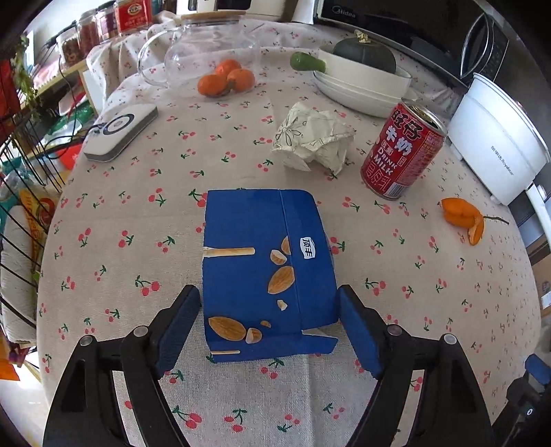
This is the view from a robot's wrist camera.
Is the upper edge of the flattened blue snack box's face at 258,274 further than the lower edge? yes
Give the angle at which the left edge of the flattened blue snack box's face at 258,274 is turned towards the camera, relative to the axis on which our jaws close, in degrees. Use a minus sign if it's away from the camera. 7
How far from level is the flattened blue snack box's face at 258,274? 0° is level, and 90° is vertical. 2°
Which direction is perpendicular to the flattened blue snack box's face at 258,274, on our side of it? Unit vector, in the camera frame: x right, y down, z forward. (0.15, -0.50, -0.85)
